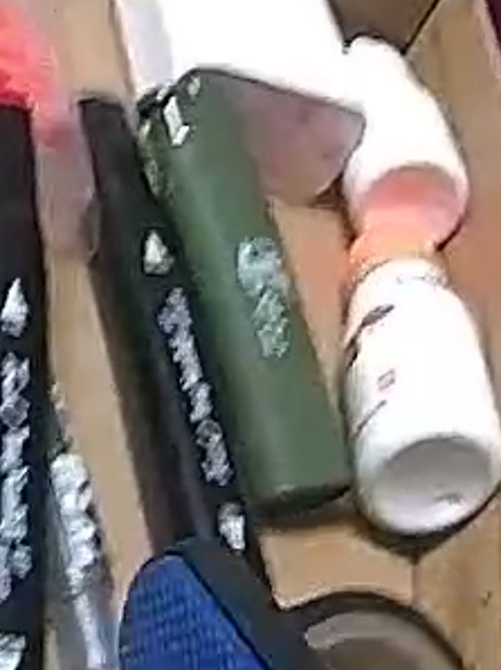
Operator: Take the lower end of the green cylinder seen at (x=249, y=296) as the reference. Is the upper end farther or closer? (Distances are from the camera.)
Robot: Farther
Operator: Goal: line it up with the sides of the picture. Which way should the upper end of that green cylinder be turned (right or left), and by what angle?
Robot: Turn it right by 17 deg
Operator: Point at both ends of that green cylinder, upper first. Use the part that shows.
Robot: (x=175, y=80) and (x=311, y=515)
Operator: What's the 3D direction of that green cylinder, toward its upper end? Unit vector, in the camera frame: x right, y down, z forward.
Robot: (-0.30, -0.90, 0.33)
